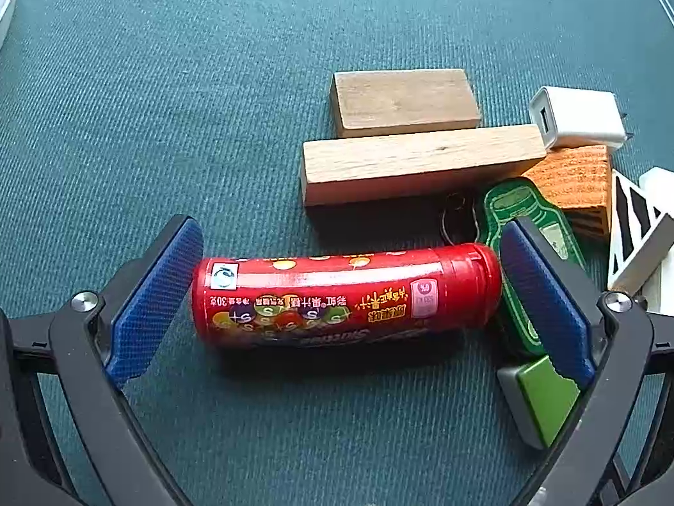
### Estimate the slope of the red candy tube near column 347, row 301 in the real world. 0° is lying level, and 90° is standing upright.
4 degrees

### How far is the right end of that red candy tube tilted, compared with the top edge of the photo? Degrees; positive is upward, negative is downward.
3

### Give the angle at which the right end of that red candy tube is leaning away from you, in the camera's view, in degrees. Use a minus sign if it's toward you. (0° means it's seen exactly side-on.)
4

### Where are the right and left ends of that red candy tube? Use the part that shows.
column 502, row 282 and column 191, row 300

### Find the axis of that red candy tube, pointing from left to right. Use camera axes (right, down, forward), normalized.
[1.00, -0.05, 0.05]

